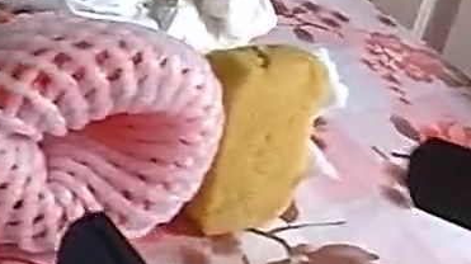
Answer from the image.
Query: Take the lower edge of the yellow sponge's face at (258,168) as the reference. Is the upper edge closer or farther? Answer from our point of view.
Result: closer
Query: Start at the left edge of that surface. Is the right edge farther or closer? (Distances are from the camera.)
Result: farther
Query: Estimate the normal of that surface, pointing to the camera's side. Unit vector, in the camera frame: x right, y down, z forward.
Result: [0.55, 0.53, -0.64]
